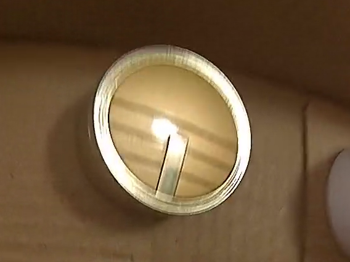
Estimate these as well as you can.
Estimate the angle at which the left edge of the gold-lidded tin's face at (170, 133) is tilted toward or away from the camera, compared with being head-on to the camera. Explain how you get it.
Normal (right, down, forward): [0.43, -0.25, -0.87]
Result: Toward the camera by 26°.
